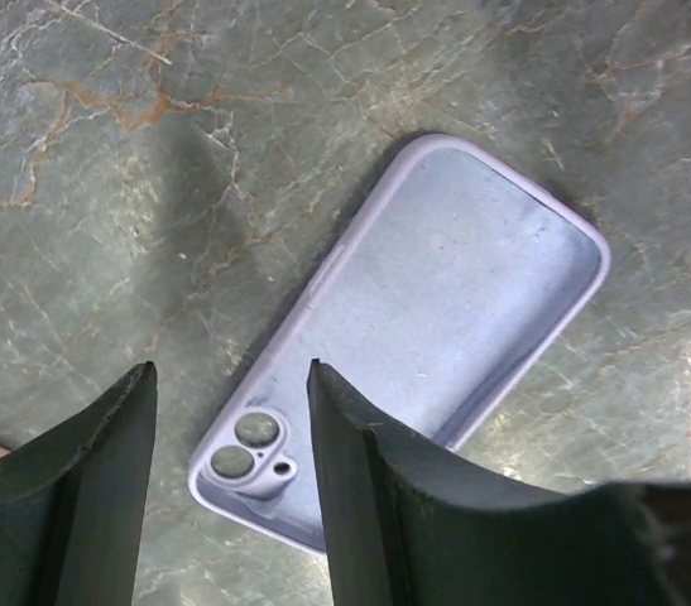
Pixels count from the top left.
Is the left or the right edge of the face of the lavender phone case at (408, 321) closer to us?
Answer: the left edge
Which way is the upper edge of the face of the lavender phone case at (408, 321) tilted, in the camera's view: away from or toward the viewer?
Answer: toward the viewer
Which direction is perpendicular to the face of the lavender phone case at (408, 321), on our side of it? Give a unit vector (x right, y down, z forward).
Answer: x=0.17, y=0.38, z=-0.91
